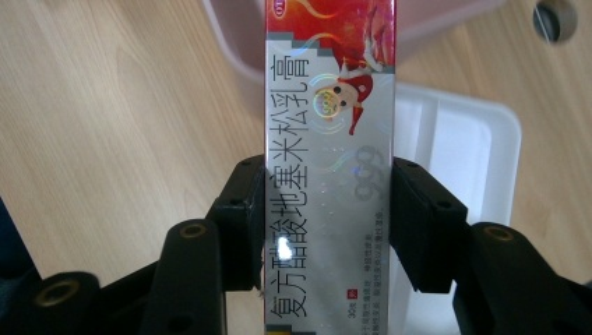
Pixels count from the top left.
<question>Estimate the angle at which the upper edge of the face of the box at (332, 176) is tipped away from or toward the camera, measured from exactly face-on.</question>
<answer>6° toward</answer>
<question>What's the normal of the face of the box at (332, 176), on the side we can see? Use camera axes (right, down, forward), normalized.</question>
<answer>x=-0.01, y=0.07, z=-1.00</answer>
